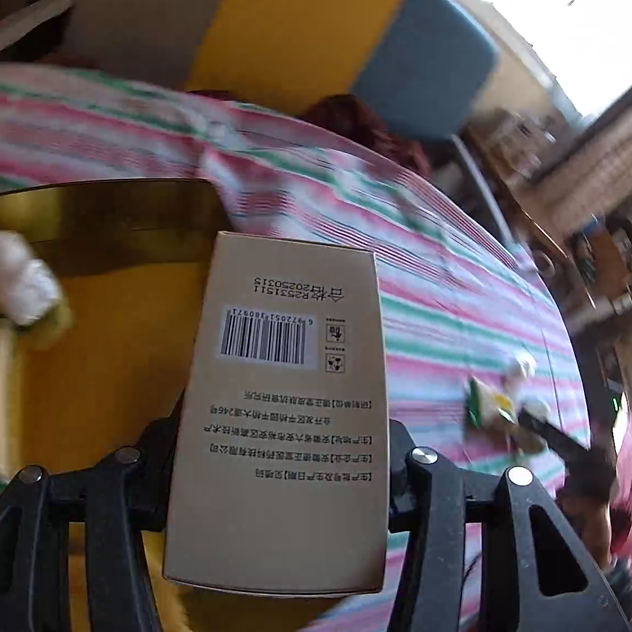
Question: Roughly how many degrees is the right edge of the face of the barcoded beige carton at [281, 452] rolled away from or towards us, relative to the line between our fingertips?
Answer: 3 degrees away from us.

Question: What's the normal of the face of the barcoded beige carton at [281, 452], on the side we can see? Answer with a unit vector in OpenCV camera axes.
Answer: x=0.17, y=-0.49, z=-0.86

